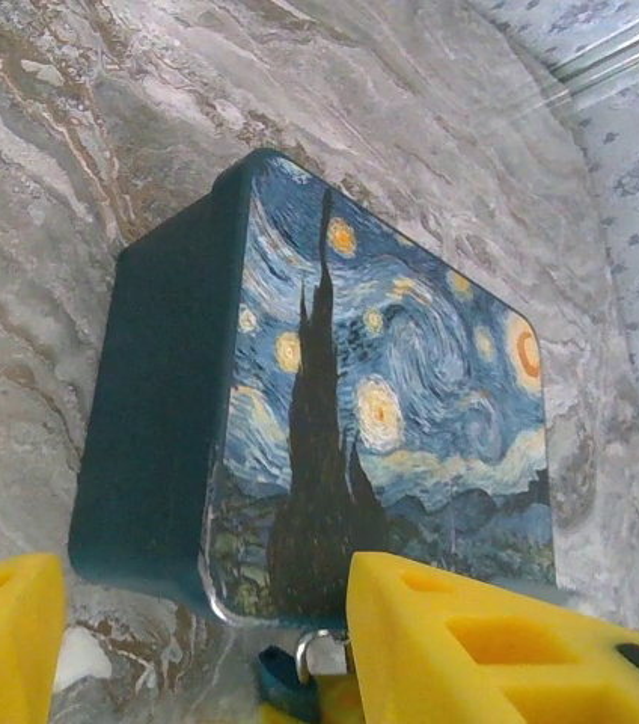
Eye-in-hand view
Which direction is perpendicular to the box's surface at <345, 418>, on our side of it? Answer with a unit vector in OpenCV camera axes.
[0.74, -0.19, -0.64]
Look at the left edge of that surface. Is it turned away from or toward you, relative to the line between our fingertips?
toward me
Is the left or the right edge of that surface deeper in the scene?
the right edge
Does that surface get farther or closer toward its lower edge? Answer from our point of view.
closer
